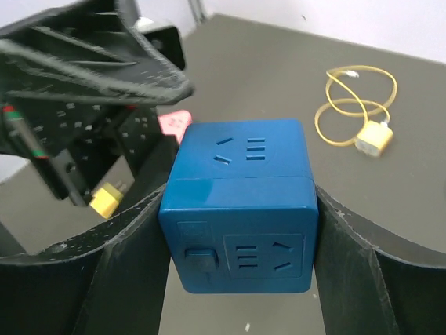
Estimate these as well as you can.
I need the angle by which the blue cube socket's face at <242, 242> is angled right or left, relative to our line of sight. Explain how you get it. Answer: Normal (right, down, forward): [-0.10, 0.56, -0.82]
Result: left by 3 deg
